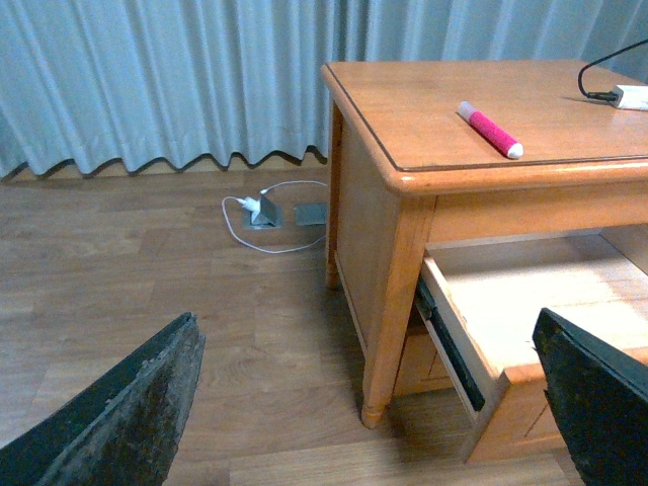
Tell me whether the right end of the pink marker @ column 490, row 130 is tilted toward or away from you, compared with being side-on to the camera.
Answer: toward me
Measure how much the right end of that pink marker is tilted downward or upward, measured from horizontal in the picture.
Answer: downward by 39°
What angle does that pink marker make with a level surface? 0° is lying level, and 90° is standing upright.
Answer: 2°
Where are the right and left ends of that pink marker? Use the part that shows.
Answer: column 521, row 156 and column 459, row 105
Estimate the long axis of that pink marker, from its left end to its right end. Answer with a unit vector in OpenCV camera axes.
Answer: [0.21, 0.63, -0.75]
